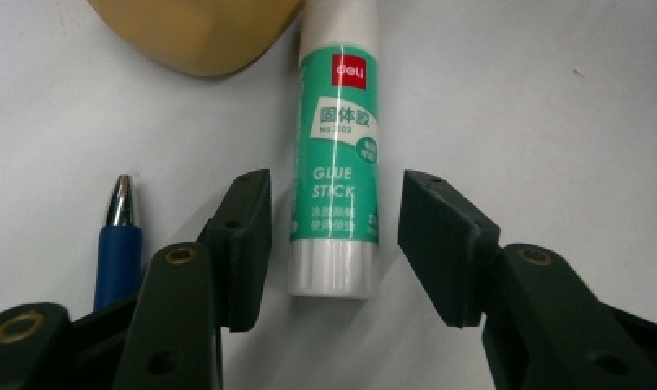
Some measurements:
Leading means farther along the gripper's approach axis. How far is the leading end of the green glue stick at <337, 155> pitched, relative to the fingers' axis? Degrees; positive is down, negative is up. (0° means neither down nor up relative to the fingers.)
-59
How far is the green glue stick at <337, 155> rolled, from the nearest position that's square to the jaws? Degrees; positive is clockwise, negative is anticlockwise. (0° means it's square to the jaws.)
2
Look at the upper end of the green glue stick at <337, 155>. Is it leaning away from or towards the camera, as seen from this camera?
Away from the camera
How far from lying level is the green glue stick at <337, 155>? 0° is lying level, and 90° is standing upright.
1 degree
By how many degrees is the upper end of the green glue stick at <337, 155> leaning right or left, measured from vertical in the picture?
0 degrees
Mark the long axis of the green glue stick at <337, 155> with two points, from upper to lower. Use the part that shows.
<338, 0> and <336, 297>
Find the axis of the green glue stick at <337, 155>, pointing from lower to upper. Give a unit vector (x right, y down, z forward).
(0.01, -0.97, 0.24)
